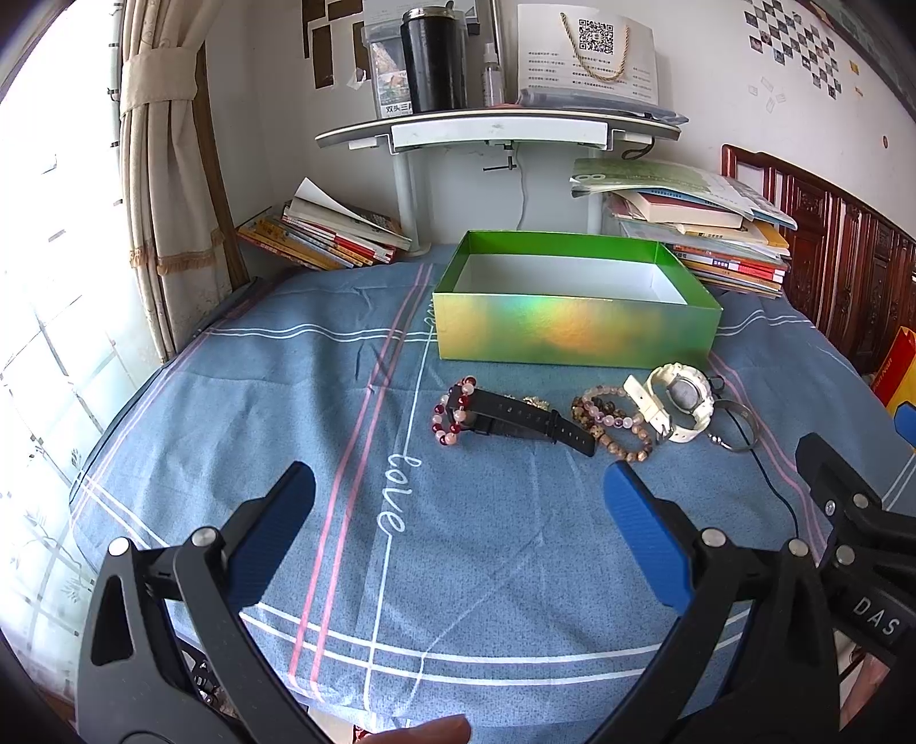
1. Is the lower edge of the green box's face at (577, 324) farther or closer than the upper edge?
farther
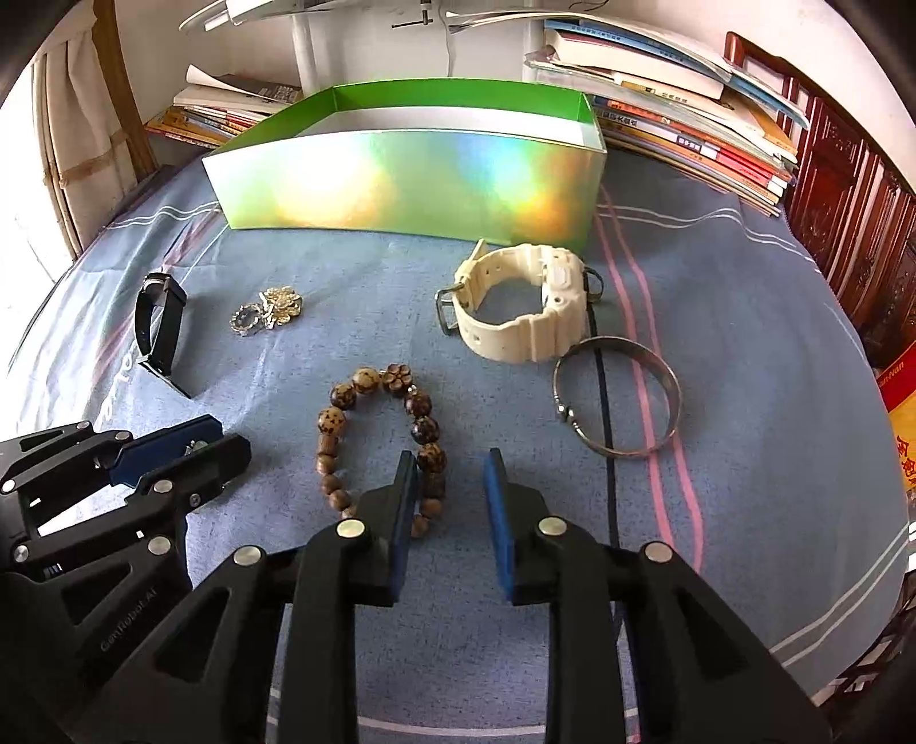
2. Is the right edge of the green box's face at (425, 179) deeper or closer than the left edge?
closer
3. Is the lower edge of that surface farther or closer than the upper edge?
farther
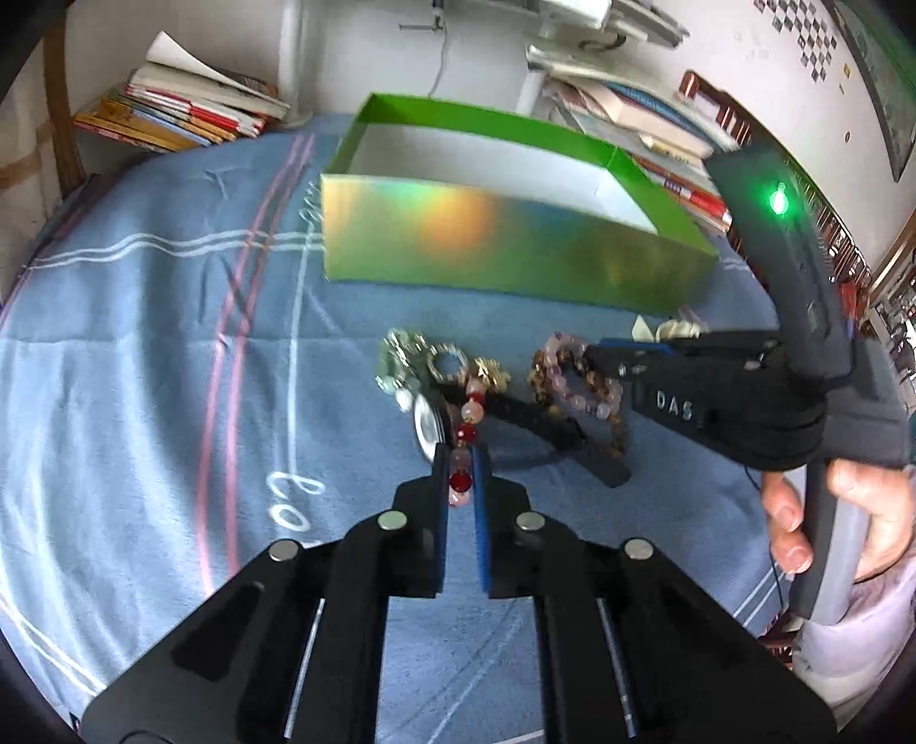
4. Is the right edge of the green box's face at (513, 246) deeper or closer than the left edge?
deeper
